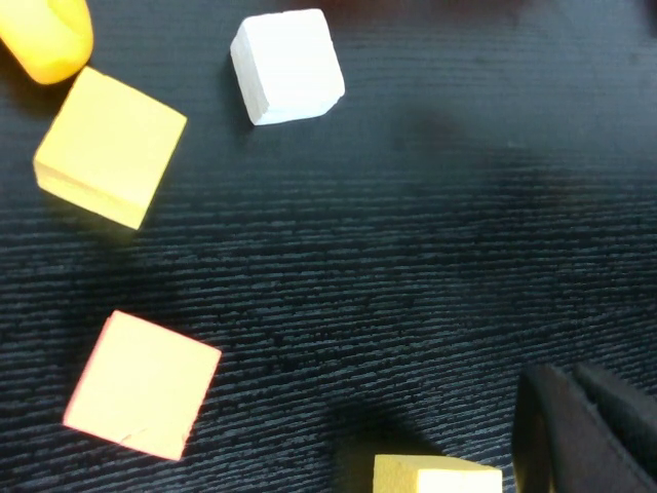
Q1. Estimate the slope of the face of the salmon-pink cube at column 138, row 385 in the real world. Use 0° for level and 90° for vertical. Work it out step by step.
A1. Normal (right, down, forward): x=0.35, y=-0.22, z=-0.91
Up: x=0.38, y=-0.20, z=-0.90
Result: 2°

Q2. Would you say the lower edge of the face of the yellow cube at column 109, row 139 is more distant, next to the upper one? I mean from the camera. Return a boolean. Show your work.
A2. Normal (right, down, forward): x=0.36, y=-0.19, z=-0.91
Result: false

